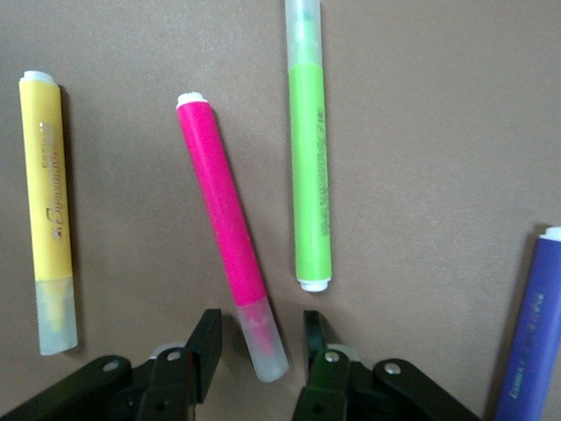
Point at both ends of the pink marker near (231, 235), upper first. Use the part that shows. (191, 92) and (273, 380)
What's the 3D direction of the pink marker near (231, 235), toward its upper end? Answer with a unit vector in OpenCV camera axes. (-0.27, -0.96, -0.04)
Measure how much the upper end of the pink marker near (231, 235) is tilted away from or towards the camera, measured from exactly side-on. Towards by 5 deg
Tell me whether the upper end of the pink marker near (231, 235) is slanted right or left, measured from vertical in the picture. Left
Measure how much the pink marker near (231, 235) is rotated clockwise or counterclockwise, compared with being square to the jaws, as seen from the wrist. Counterclockwise by 14 deg
